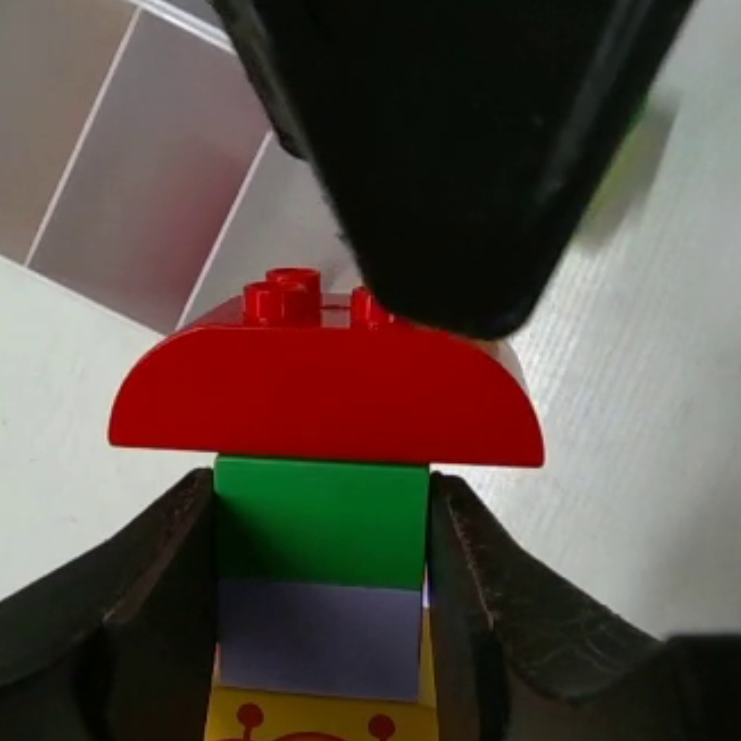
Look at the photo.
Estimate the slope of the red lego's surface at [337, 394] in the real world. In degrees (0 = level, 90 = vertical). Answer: 25 degrees
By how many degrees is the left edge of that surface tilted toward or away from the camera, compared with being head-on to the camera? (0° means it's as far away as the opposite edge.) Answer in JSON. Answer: {"direction": "away", "degrees": 7}
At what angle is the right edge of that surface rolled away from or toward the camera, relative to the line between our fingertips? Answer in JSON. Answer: {"direction": "toward", "degrees": 5}
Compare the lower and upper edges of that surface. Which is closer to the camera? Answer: the upper edge
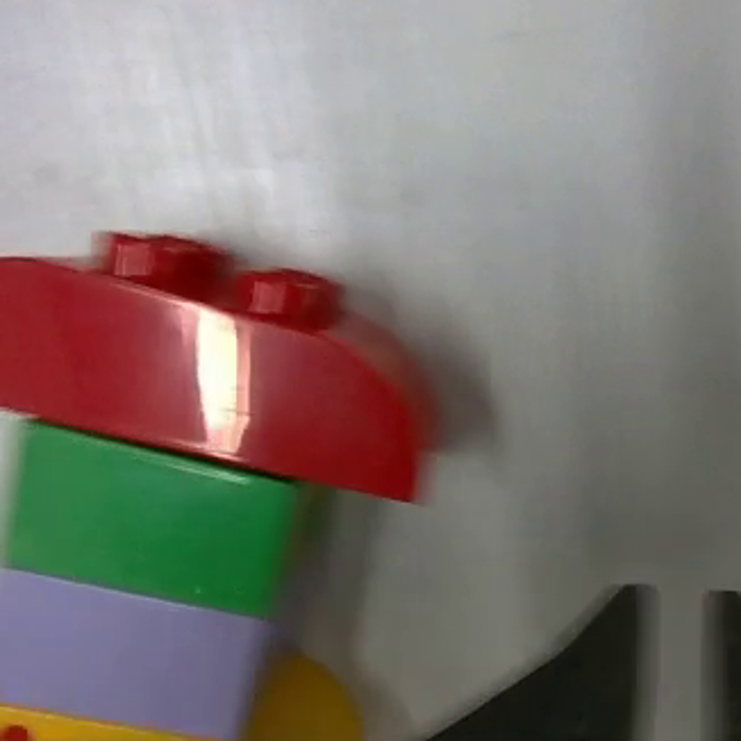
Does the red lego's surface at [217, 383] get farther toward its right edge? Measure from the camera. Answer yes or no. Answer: no
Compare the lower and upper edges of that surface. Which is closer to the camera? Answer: the upper edge
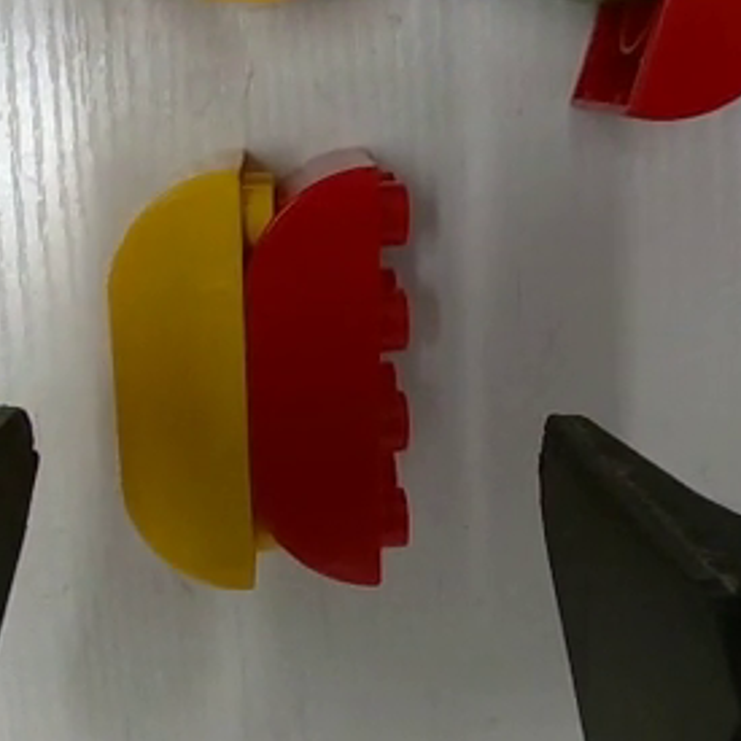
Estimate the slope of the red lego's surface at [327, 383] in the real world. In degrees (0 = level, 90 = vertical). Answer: 3 degrees
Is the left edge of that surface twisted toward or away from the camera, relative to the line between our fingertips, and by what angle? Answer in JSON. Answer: {"direction": "toward", "degrees": 5}
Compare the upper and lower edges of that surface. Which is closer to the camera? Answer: the upper edge
